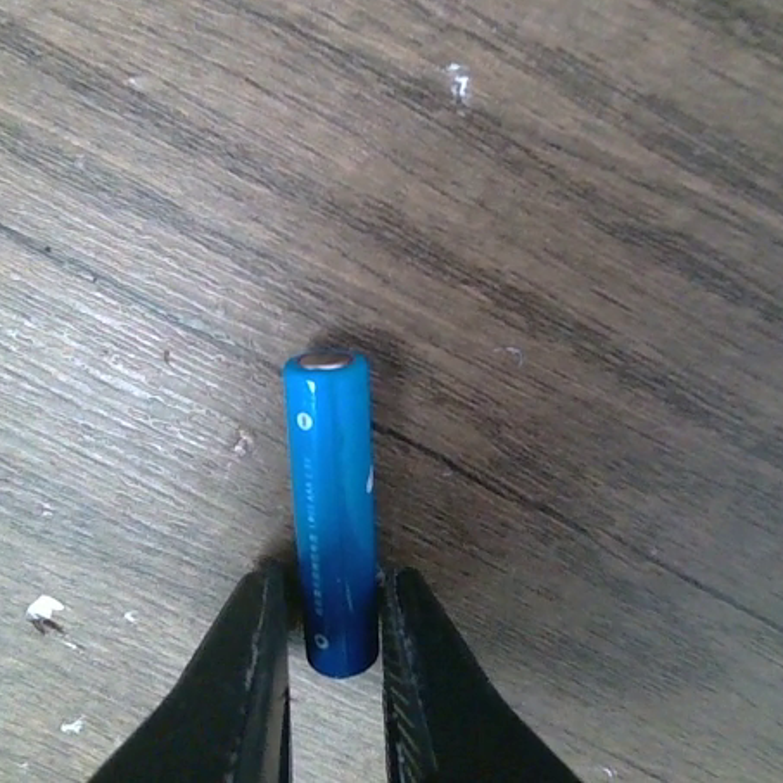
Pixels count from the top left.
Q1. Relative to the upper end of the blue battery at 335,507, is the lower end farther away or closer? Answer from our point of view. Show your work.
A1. Ends: lower 345,676; upper 325,351
Axis, upper to lower (right, down, forward): x=0.03, y=0.94, z=0.35
Result: Farther away

